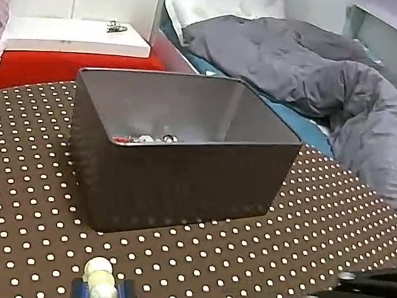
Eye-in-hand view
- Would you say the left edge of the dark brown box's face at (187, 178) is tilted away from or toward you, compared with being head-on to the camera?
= Toward.
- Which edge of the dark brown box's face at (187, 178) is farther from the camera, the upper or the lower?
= Lower.
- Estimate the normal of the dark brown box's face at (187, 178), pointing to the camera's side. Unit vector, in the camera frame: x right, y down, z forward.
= (0.42, 0.59, -0.69)
